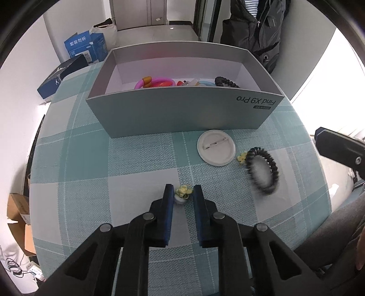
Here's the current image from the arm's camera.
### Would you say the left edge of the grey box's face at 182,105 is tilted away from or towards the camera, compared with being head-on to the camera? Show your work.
Normal (right, down, forward): (0.12, 0.90, -0.42)
Result: towards

